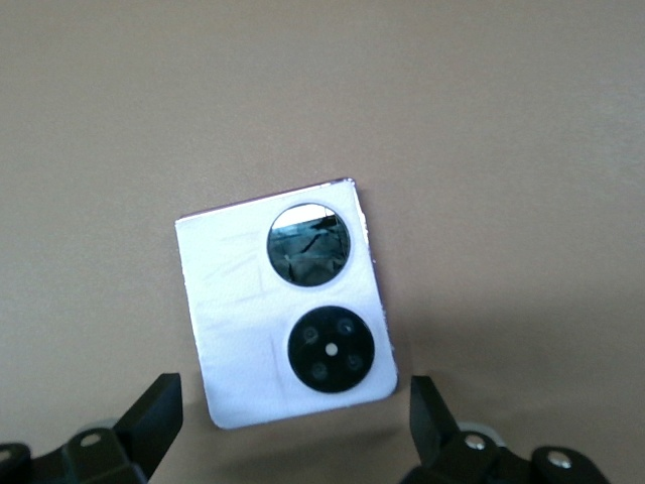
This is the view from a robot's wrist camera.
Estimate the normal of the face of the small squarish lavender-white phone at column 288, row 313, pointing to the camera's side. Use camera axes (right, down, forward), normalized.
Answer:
x=-0.10, y=-0.10, z=-0.99
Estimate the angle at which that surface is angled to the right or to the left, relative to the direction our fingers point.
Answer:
6 deg left
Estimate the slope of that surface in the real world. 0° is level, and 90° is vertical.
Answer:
1 deg
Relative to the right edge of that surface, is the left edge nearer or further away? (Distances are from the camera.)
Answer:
further away
